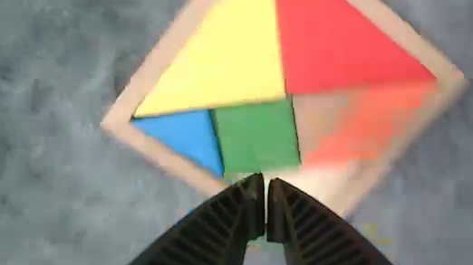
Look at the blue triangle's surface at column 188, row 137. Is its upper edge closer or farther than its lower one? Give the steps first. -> Normal (right, down, forward): [-0.09, 0.28, -0.96]
Result: Closer
